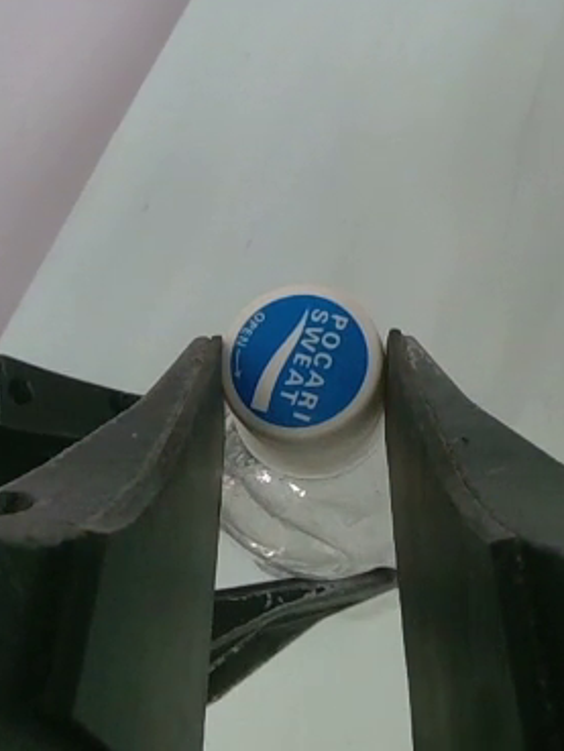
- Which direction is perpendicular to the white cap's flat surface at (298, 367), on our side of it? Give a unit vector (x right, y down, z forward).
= [-0.11, -0.19, -0.98]
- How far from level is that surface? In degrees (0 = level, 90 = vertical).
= 30 degrees
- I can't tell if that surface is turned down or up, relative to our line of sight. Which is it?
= up
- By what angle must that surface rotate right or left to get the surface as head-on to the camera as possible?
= turn it right by 5 degrees
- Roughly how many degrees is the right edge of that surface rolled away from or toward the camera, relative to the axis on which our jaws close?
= toward by 4 degrees
